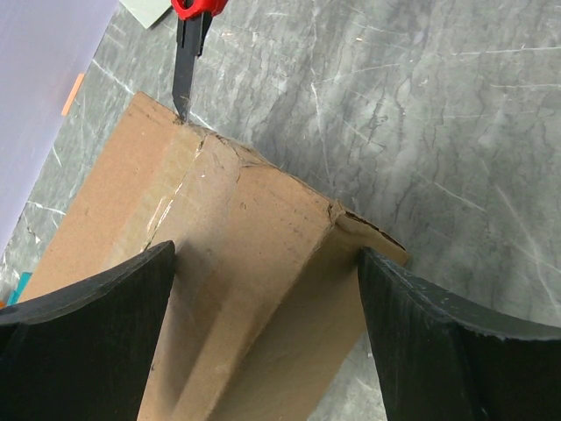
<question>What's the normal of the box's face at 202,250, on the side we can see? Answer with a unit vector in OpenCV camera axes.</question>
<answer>(-0.50, -0.26, -0.83)</answer>
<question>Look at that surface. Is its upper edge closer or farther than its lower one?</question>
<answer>farther</answer>
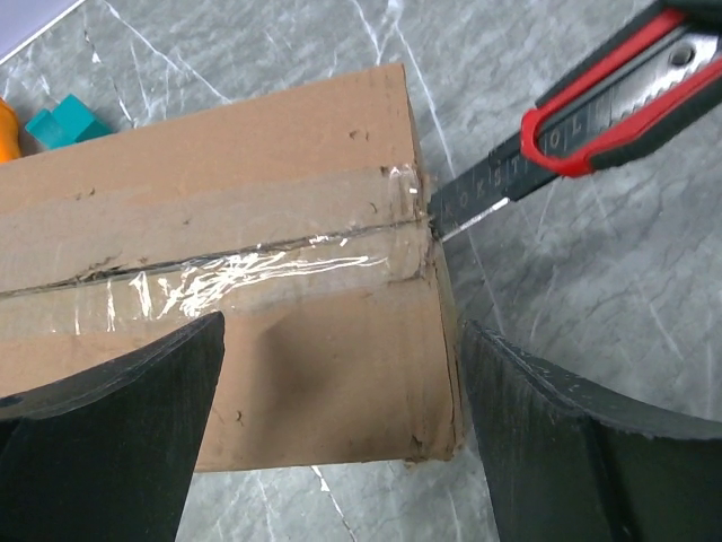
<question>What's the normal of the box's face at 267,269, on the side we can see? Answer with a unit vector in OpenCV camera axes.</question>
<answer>(-0.25, -0.30, -0.92)</answer>
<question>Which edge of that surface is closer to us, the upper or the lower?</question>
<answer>lower</answer>
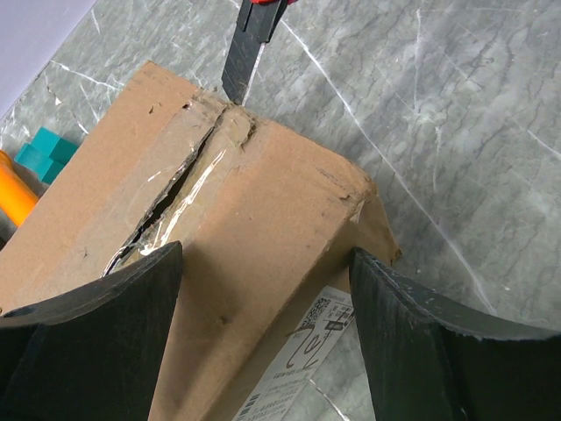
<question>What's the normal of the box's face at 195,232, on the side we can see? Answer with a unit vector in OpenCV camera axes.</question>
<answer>(-0.37, -0.33, -0.87)</answer>
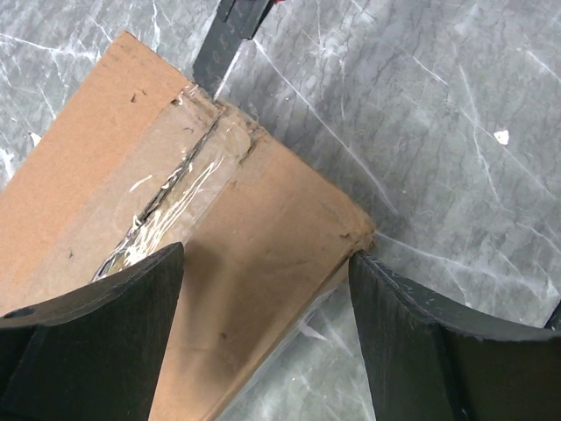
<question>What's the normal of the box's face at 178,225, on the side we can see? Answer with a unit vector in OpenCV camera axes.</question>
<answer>(-0.23, -0.12, -0.97)</answer>
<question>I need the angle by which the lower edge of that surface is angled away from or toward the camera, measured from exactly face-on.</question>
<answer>5° toward</answer>
